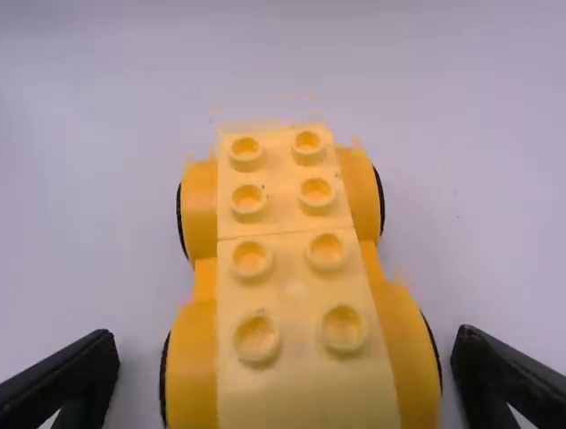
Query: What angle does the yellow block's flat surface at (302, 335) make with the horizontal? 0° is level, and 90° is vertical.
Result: 4°.
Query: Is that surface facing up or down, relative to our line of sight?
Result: Up.
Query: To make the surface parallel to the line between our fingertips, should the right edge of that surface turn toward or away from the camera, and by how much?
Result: Turn it away from the camera by 3°.
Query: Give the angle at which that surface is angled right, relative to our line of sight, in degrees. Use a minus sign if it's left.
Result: -1
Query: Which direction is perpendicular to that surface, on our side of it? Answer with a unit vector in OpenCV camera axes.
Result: [-0.07, -0.55, -0.83]
